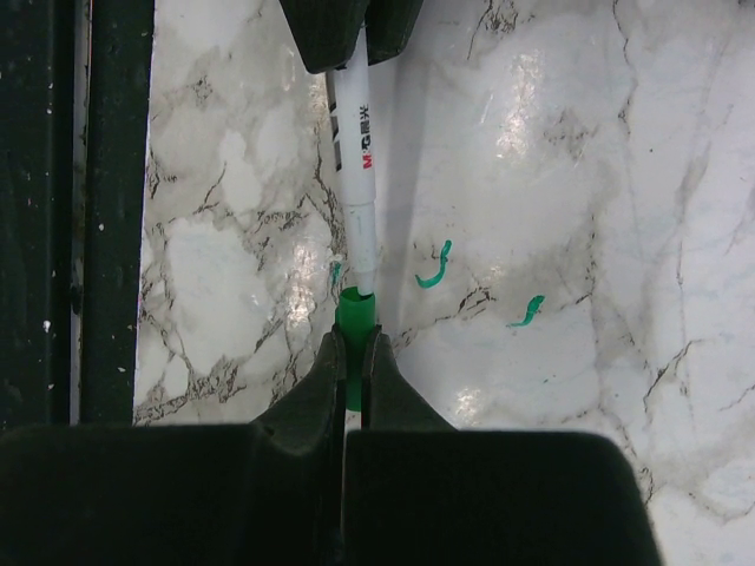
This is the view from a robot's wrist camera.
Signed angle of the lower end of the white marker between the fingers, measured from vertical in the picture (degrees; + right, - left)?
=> 4
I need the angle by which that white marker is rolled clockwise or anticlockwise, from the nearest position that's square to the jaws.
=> 2° anticlockwise
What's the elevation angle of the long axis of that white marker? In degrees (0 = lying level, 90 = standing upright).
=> 21°
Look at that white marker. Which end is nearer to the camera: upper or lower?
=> The upper end
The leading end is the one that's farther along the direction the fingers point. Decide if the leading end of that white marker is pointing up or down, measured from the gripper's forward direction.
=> Up
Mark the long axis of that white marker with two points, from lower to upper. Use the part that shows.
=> x=364, y=295 and x=348, y=28
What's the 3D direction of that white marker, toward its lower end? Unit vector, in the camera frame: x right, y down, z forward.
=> [0.04, 0.85, 0.52]
